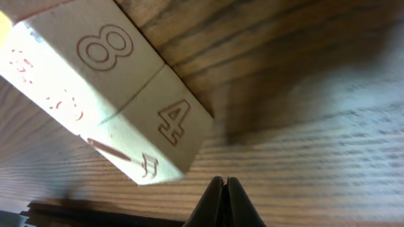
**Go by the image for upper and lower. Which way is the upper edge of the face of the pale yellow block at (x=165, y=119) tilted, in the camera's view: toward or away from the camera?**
Away

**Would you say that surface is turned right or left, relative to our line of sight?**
Right

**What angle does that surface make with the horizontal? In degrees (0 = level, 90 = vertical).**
82°

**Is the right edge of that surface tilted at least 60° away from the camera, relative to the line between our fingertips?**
No

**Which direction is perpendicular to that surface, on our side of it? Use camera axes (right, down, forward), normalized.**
[0.63, -0.19, -0.75]

